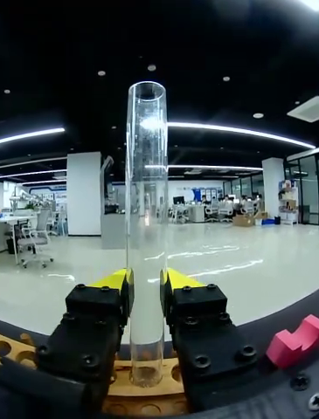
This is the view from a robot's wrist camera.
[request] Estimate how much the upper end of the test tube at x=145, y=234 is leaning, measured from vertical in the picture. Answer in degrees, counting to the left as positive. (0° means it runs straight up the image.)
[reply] 0
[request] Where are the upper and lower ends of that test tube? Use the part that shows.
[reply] x=146, y=81 and x=147, y=385
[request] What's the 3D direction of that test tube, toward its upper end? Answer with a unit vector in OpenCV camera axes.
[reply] [0.00, -1.00, 0.03]
